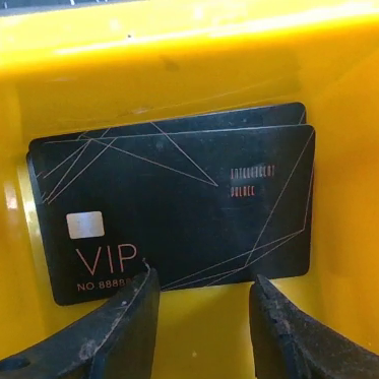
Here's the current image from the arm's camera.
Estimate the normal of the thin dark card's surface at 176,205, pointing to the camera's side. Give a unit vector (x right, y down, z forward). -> (0.05, 0.11, -0.99)
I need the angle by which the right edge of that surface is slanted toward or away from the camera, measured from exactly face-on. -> 1 deg away
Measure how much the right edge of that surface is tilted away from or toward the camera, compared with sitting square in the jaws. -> 5 deg away
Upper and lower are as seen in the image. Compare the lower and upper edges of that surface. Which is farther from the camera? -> lower
